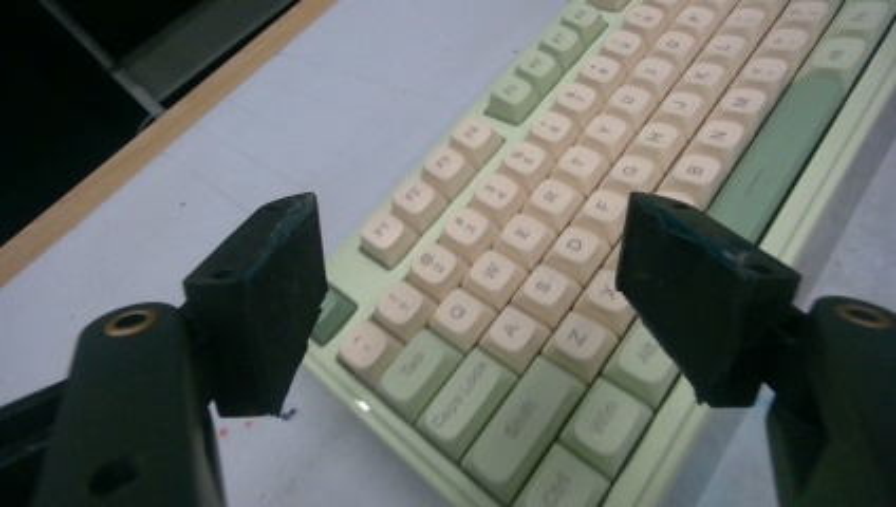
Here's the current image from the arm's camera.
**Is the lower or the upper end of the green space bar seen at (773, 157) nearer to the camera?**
The lower end.

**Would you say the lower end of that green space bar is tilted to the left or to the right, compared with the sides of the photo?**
To the left.

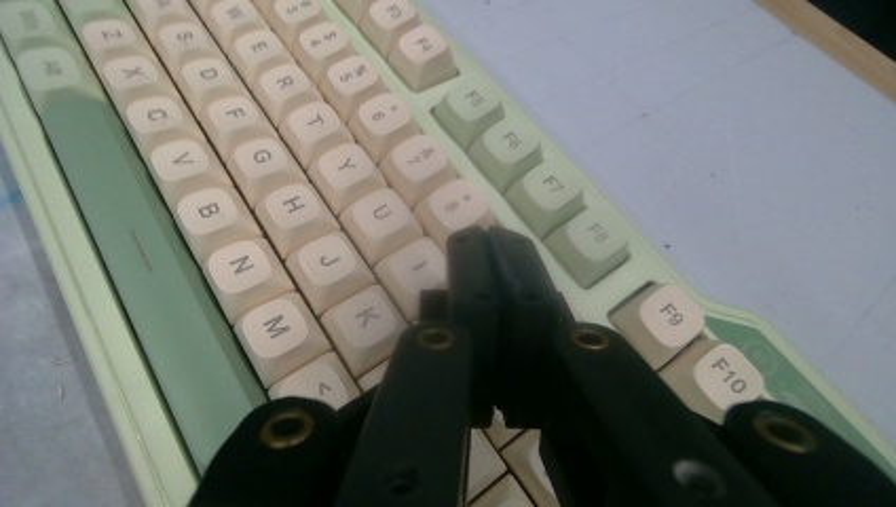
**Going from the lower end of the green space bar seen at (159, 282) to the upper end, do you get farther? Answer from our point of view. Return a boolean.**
True

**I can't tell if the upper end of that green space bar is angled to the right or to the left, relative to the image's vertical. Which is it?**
To the left.

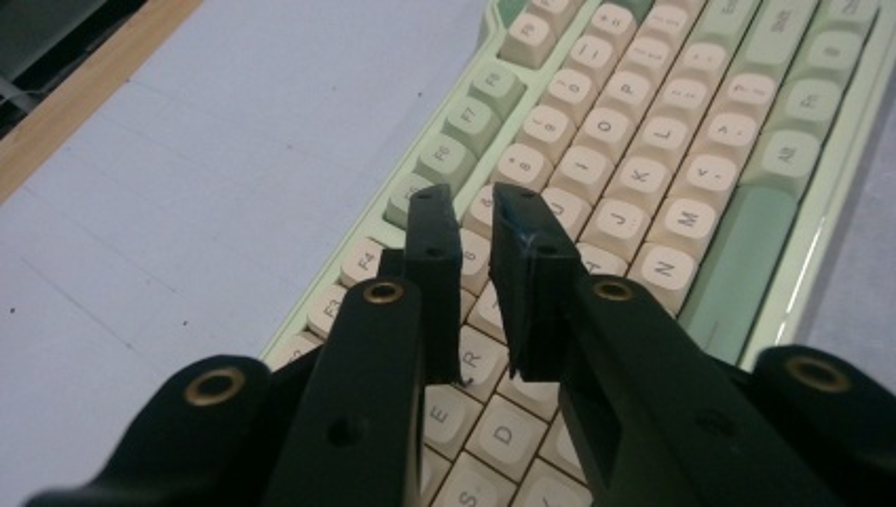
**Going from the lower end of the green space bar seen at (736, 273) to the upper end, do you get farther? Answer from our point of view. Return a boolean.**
True

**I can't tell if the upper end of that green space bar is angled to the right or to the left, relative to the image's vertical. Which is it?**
To the right.

